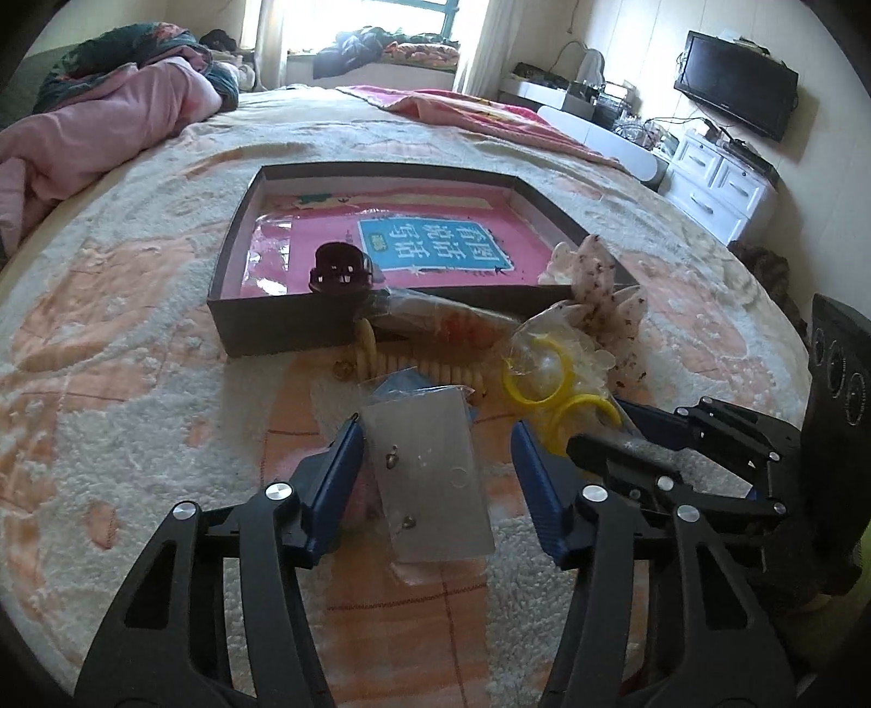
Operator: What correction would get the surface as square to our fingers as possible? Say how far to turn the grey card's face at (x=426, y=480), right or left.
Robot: turn it right by 10°
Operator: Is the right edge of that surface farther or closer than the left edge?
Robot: closer
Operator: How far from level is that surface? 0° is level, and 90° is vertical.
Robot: 35°
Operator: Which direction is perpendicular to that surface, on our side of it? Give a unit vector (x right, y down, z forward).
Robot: (-0.13, -0.19, -0.97)
